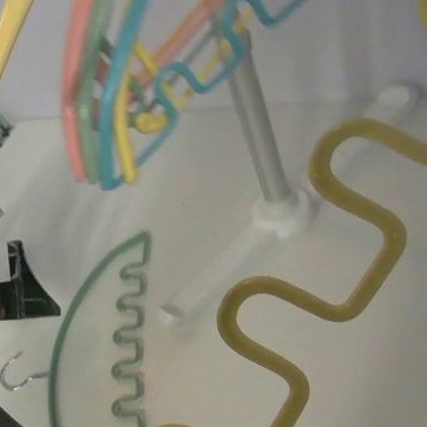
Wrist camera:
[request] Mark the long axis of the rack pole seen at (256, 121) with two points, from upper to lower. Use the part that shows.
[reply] (233, 36) and (277, 204)
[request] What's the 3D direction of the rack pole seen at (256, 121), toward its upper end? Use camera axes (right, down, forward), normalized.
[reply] [-0.22, -0.58, -0.78]
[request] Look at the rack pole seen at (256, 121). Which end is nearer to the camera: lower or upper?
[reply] upper
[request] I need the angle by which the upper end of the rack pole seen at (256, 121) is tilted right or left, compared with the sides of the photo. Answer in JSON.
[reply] {"direction": "left", "degrees": 15}
